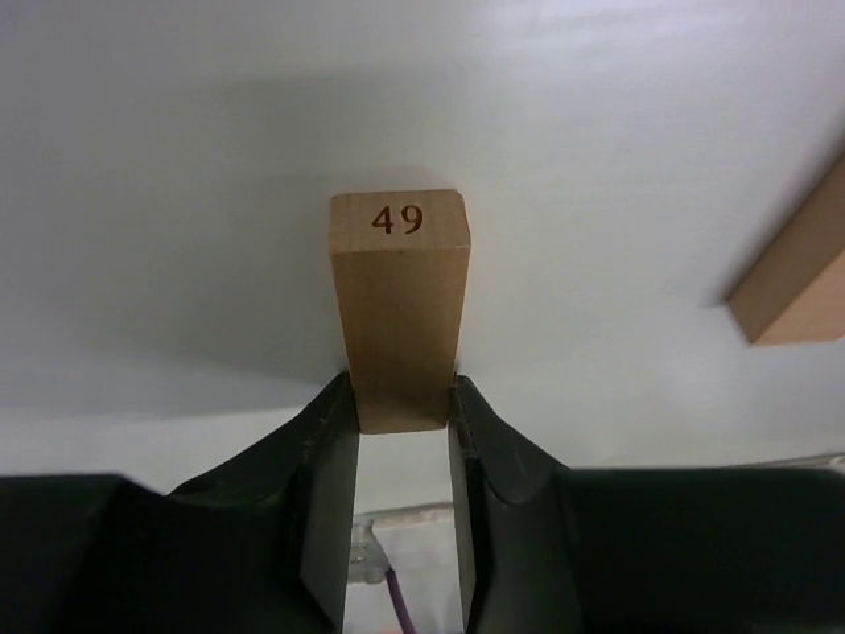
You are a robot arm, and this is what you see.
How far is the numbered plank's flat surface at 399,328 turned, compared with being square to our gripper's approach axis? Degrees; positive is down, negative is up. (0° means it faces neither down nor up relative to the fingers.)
5
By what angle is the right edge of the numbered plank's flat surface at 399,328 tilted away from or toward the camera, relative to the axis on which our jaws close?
4° away from the camera
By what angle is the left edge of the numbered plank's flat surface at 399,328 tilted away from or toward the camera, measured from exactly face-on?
4° toward the camera
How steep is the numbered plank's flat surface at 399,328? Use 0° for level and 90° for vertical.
3°
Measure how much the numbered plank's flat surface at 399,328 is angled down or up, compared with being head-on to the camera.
56° down
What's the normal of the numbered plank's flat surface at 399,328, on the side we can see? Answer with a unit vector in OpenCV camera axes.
(0.07, 0.82, -0.57)
